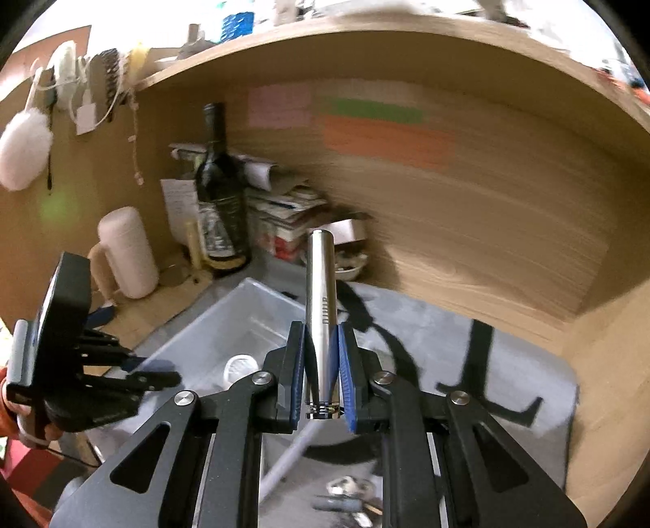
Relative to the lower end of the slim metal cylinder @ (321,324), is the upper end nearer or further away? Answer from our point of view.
Further away.
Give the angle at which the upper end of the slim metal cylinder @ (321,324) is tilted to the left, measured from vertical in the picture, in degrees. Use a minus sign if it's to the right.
1
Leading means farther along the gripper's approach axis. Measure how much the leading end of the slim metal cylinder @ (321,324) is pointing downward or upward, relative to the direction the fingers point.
Up by 37°.
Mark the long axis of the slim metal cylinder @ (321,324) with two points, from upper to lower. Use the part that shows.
(319,230) and (323,418)
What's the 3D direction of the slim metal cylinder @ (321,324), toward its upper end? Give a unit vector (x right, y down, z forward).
(-0.03, -0.78, 0.63)
